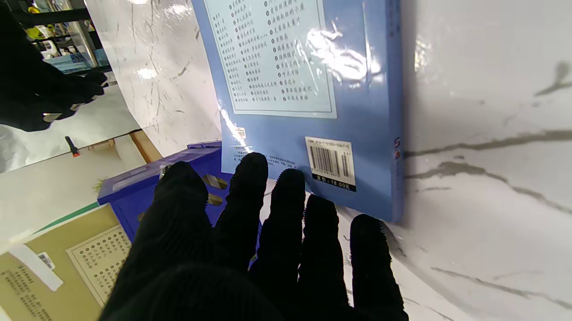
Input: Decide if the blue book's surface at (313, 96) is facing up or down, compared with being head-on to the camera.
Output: down
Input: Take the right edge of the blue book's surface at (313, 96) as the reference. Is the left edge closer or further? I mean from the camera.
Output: further
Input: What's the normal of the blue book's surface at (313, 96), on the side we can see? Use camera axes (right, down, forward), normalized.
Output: [-0.72, 0.35, -0.60]
